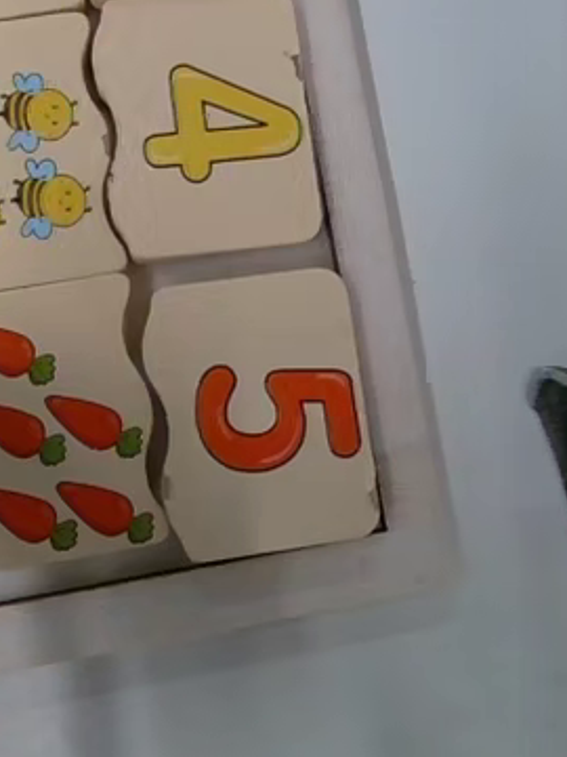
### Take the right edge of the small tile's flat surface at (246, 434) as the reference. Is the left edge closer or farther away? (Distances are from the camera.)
closer

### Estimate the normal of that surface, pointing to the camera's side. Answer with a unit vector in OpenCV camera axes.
[0.22, 0.06, -0.97]

